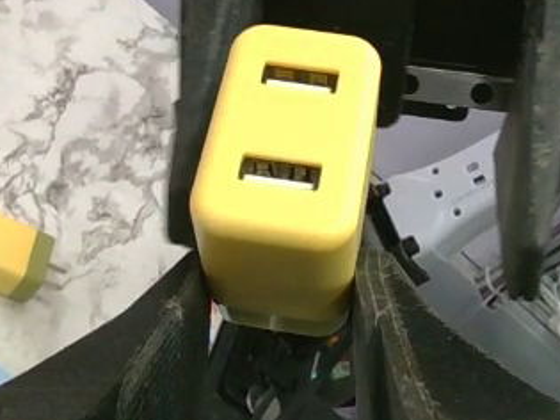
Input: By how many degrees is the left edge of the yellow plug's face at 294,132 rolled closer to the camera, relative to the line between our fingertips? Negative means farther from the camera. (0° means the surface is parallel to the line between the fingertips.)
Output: 3
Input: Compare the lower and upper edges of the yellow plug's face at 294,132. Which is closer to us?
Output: the lower edge
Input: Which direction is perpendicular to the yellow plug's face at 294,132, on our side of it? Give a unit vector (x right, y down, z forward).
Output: [0.01, -0.42, -0.91]
